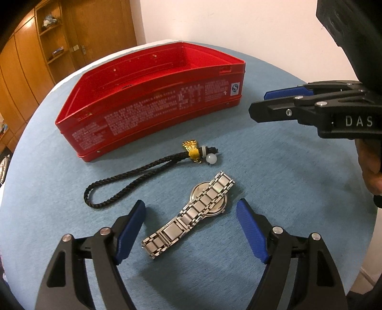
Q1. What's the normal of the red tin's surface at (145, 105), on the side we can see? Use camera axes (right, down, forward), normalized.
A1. x=0.43, y=0.67, z=-0.60

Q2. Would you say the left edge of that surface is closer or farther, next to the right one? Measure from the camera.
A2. Closer.

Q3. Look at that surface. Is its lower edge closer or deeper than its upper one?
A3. Deeper.

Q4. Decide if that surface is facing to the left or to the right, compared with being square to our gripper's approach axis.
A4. To the right.

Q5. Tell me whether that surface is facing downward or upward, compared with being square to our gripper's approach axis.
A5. Downward.

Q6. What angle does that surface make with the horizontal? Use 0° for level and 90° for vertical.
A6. 88°.

